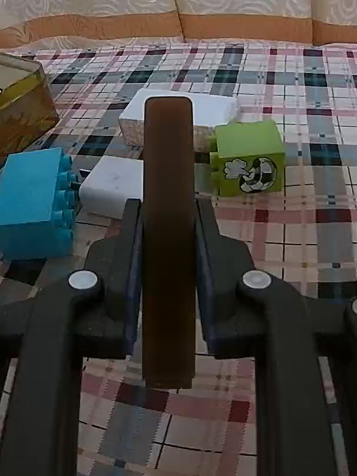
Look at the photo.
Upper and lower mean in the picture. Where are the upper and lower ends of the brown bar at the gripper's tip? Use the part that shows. <170, 96> and <169, 388>
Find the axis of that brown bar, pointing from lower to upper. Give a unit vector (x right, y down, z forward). [0.00, -1.00, 0.06]
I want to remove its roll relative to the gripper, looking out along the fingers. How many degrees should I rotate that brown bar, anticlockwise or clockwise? 0°
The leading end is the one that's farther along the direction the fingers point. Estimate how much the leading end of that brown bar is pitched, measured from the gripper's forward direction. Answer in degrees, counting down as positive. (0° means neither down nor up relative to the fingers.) -53
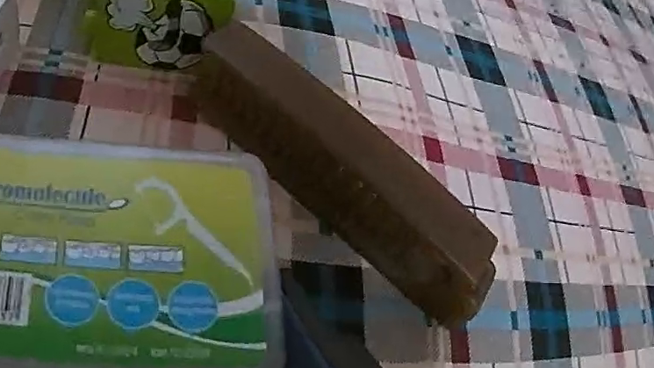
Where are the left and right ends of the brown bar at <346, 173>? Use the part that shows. <198, 51> and <483, 303>
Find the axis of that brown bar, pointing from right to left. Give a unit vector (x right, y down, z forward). [-0.76, -0.64, 0.04]
